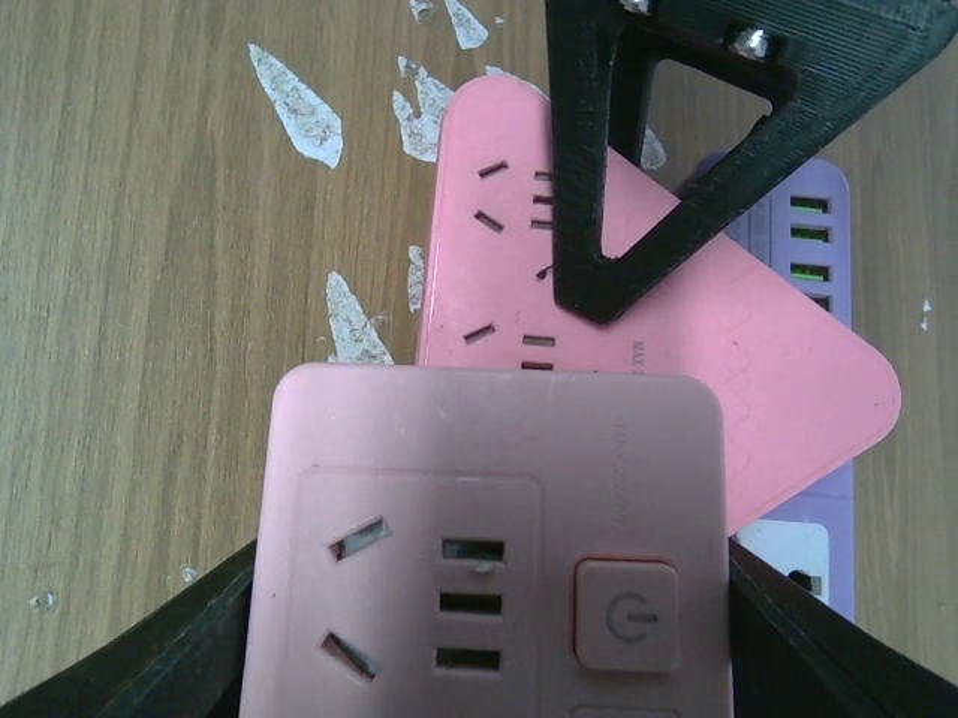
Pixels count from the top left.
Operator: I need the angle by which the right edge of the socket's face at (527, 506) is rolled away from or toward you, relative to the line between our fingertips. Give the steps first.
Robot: Normal (right, down, forward): [-0.04, -0.19, -0.98]
Line between the fingertips: [1.00, -0.01, -0.01]
Result: toward by 2°
